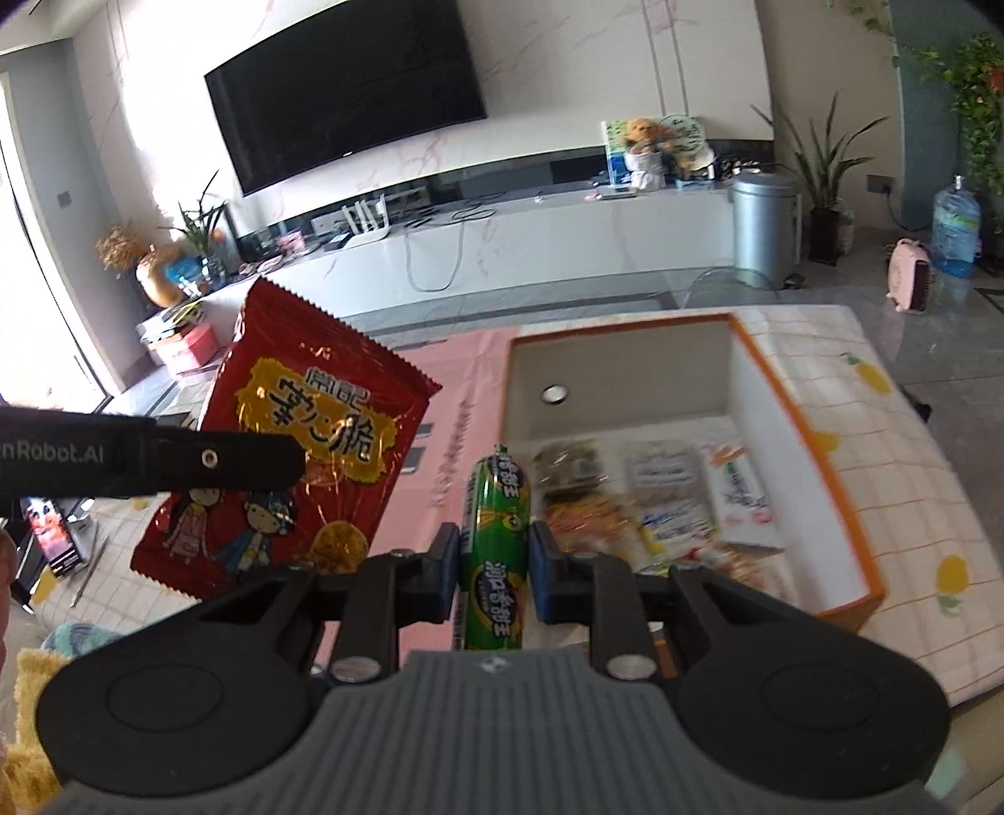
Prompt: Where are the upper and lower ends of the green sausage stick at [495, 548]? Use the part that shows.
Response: [502, 444] and [489, 652]

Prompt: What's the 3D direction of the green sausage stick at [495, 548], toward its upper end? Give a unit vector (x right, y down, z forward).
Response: [0.05, -0.74, 0.67]

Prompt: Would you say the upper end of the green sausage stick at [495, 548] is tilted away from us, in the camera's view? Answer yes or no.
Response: Yes

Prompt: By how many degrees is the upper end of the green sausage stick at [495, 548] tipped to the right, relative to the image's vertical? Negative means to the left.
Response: 4

